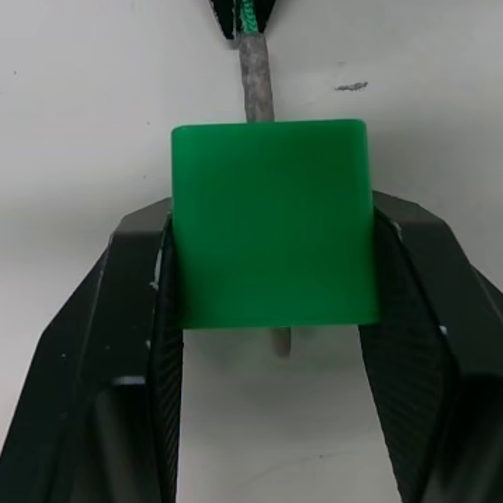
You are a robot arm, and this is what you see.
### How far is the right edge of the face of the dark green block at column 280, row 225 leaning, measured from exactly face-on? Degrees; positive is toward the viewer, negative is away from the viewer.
-4

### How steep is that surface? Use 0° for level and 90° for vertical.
3°

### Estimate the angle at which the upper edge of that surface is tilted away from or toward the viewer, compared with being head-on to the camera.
4° away from the viewer

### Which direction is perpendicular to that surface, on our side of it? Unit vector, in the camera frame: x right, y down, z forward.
x=0.02, y=-0.02, z=-1.00

